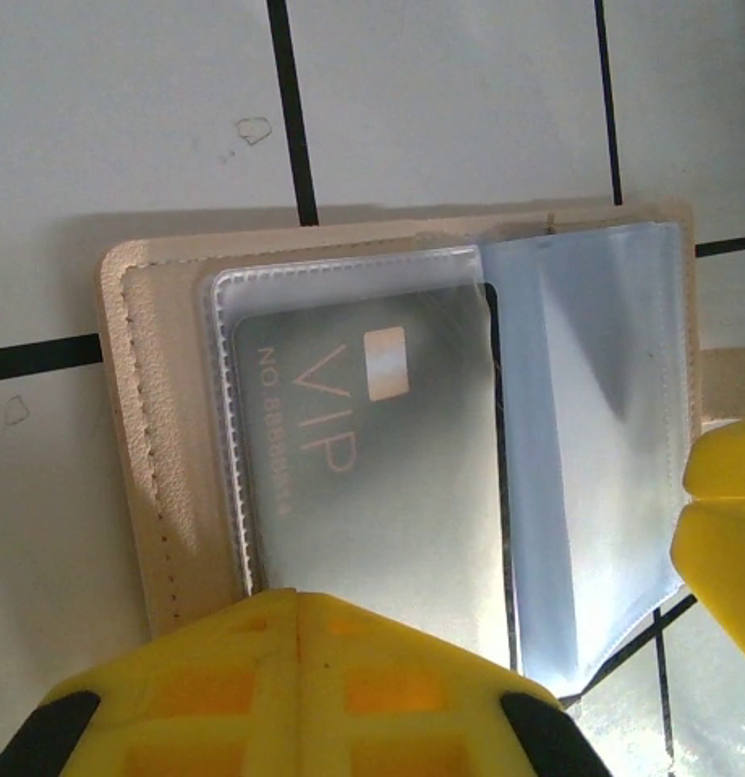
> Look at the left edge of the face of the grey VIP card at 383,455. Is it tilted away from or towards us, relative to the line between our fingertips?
Towards
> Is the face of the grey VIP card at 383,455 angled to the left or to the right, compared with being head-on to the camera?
Right
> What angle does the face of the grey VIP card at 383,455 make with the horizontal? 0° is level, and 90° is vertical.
3 deg
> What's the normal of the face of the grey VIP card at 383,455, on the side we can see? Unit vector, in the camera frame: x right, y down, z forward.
(0.70, 0.02, -0.71)
